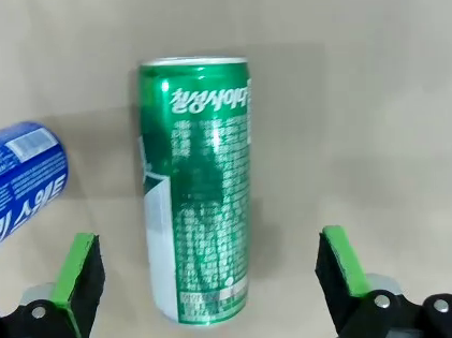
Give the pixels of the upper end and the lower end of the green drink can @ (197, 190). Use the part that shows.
(200, 56) and (196, 324)
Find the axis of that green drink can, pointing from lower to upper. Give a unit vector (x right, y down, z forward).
[0.03, -0.96, -0.28]
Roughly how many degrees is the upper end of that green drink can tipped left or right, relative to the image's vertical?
right by 1 degree
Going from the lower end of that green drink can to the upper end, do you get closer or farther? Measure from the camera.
closer
